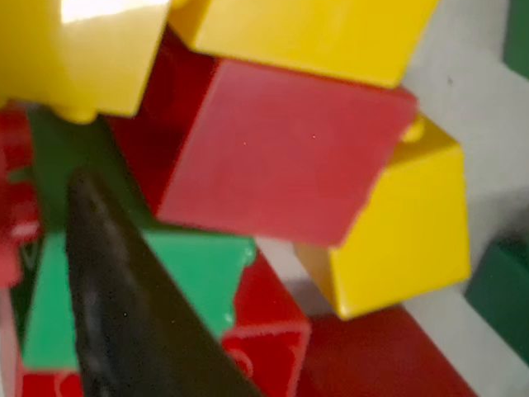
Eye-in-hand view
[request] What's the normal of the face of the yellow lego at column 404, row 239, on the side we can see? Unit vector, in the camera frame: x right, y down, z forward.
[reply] (0.45, 0.65, -0.61)
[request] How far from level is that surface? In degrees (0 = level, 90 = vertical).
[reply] 1 degree
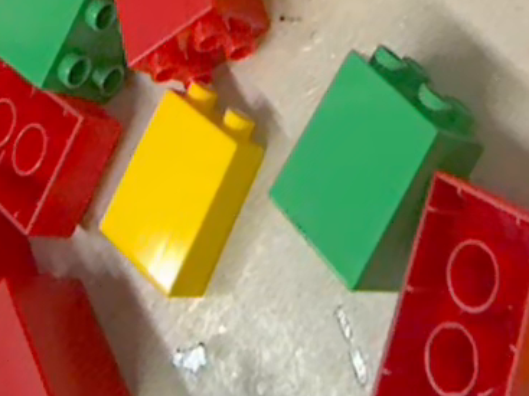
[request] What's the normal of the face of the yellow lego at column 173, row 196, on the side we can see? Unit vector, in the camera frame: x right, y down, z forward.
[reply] (-0.50, -0.07, -0.86)
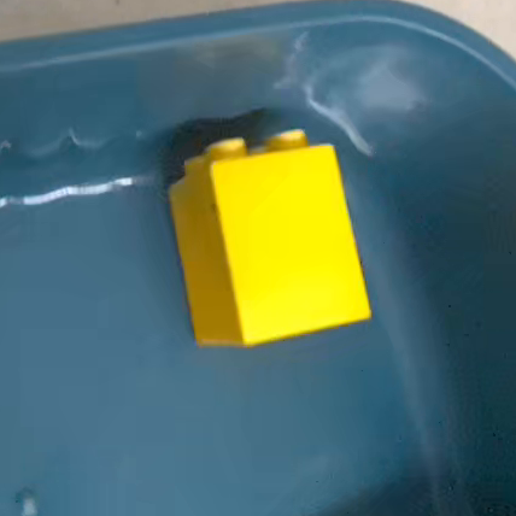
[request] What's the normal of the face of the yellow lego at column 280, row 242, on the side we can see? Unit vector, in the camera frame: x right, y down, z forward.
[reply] (0.33, -0.12, -0.94)
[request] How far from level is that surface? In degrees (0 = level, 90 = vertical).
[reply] 4 degrees
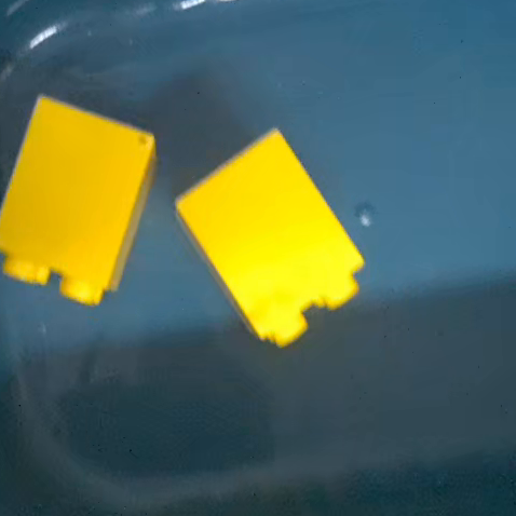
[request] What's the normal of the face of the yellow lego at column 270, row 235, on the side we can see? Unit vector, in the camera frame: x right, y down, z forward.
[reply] (0.13, -0.06, -0.99)
